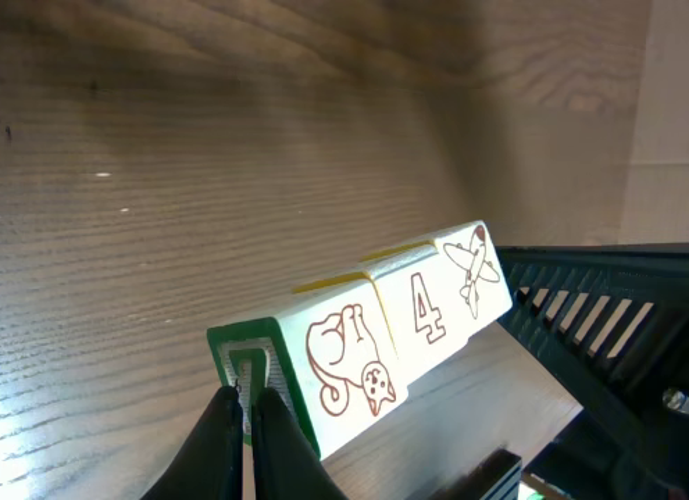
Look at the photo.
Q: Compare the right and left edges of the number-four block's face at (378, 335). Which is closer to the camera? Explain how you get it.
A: Normal (right, down, forward): [0.70, -0.19, -0.69]
Result: Left.
